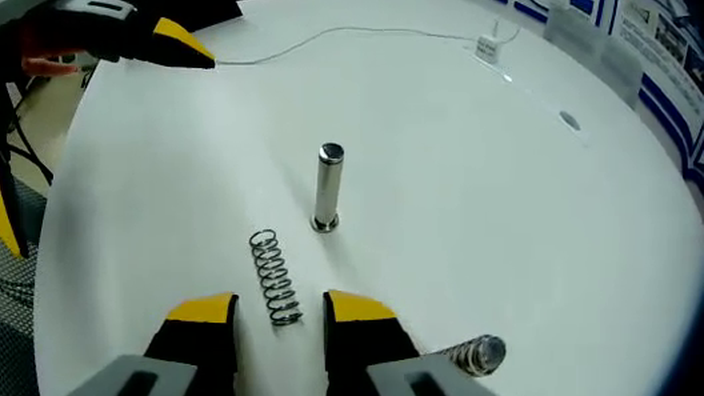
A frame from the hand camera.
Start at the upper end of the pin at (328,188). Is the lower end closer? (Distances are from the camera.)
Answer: no
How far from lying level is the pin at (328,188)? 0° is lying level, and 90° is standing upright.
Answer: 88°
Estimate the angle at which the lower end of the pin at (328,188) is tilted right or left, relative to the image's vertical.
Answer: left by 5°
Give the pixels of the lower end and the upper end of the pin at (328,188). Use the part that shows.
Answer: (324,232) and (331,143)
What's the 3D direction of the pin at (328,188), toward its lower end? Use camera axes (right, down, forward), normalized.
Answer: (-0.11, 0.60, 0.79)
